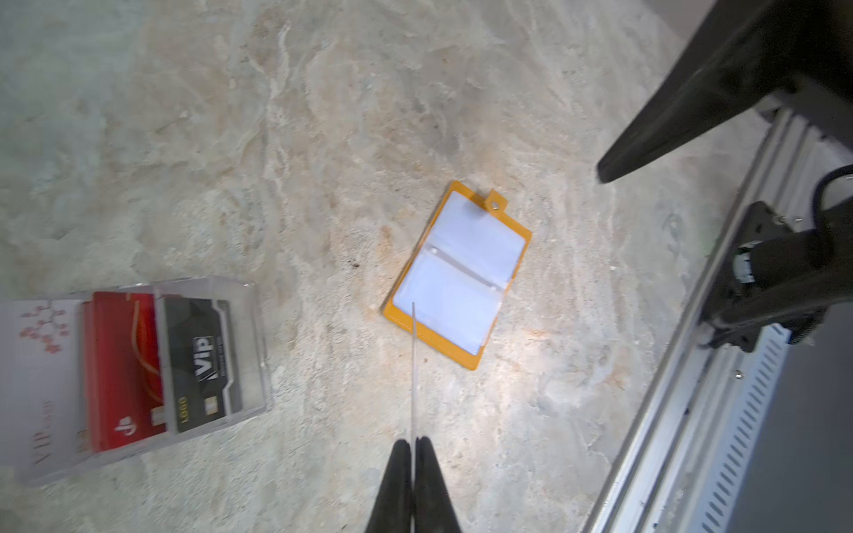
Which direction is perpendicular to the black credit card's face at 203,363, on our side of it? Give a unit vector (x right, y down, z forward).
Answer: [0.95, -0.28, -0.14]
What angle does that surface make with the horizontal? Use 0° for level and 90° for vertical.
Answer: 64 deg
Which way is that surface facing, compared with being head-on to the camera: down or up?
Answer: up
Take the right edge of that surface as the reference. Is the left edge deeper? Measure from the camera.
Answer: no
